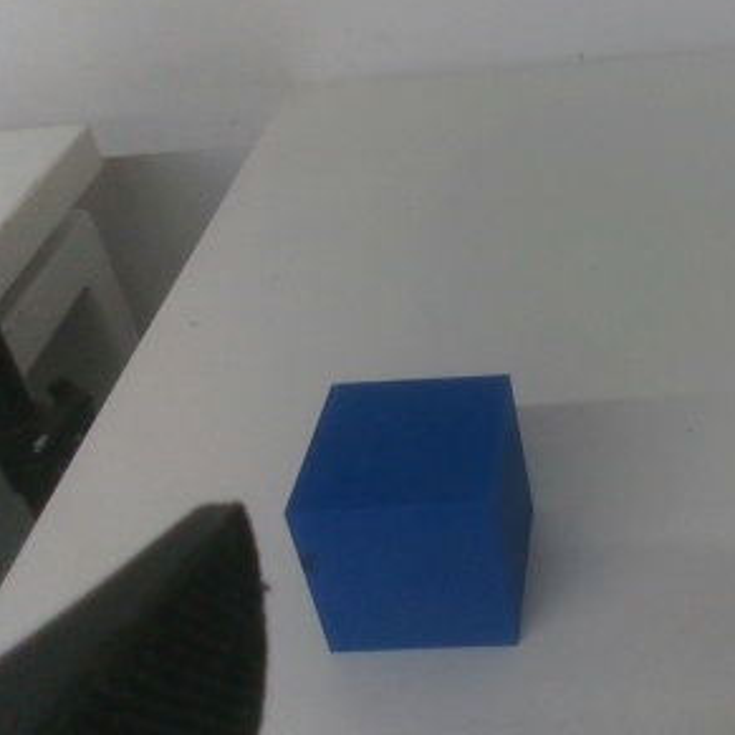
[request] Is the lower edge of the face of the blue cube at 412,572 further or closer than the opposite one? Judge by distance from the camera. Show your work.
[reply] Normal (right, down, forward): [-0.16, 0.64, -0.75]
Result: Further.
